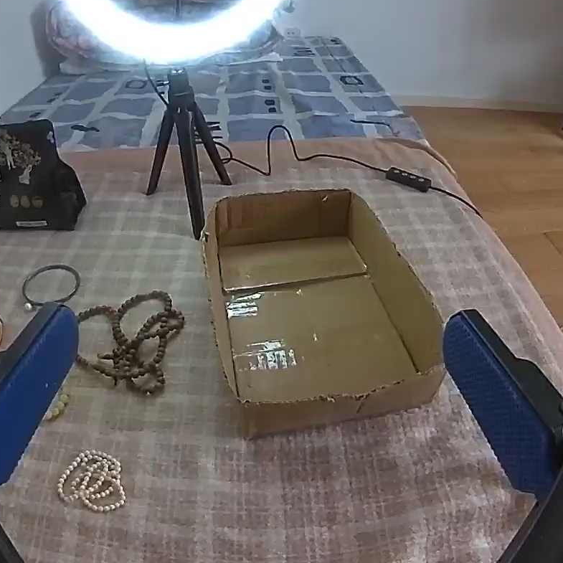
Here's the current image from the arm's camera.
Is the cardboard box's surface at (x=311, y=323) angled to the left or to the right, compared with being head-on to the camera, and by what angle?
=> to the right by 4°
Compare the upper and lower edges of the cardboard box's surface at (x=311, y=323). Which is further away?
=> the upper edge
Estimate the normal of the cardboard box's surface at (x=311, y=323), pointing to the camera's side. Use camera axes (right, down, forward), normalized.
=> x=0.00, y=-0.74, z=-0.68
